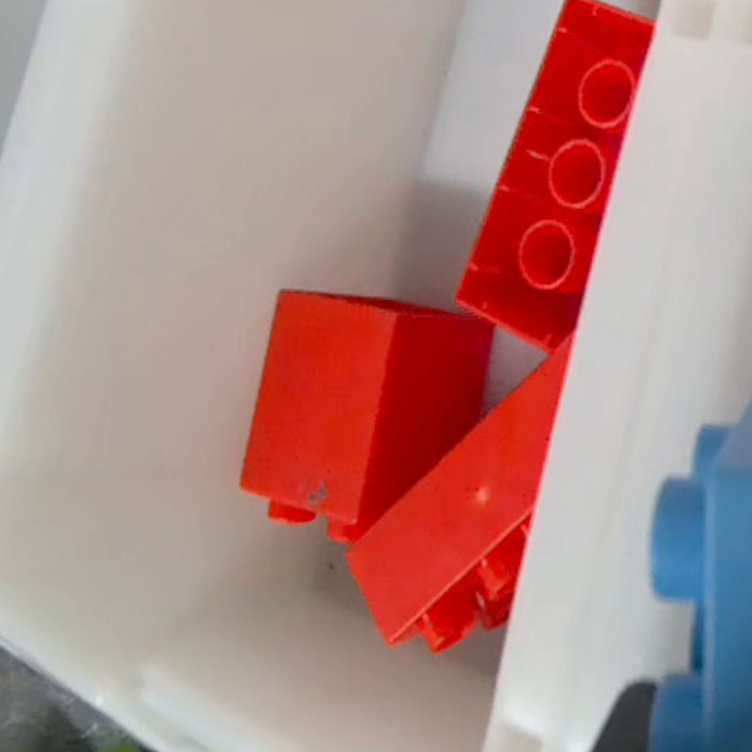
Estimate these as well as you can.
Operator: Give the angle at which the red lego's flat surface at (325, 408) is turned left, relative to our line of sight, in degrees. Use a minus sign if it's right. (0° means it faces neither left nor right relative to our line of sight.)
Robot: 45
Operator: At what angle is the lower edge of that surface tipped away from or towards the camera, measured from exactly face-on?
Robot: 0 degrees
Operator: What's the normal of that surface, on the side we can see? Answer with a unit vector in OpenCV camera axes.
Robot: [-0.67, -0.02, -0.74]
